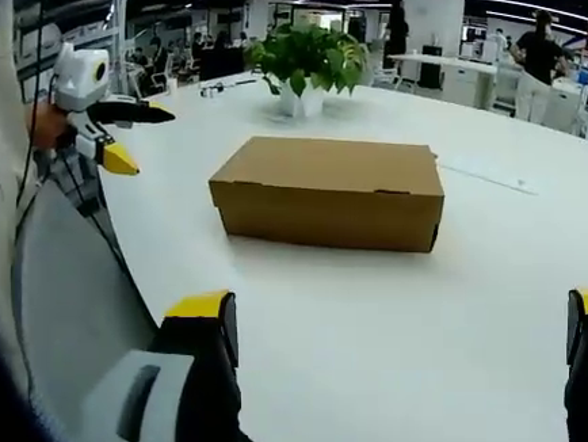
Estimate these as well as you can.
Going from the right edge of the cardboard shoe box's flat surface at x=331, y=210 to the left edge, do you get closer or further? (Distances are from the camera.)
further
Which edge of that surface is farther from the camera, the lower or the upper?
lower
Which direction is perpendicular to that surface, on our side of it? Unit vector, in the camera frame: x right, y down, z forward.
(-0.28, 0.63, -0.73)
